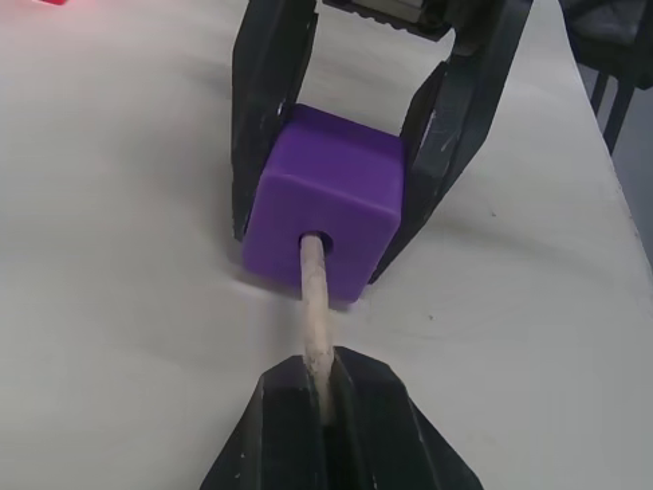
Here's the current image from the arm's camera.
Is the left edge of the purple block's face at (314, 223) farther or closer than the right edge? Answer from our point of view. farther
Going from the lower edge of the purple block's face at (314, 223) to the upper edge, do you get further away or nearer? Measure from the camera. nearer
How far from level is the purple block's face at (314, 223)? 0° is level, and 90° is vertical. 84 deg
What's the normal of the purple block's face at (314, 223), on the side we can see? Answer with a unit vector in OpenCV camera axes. [-0.14, 0.59, -0.79]
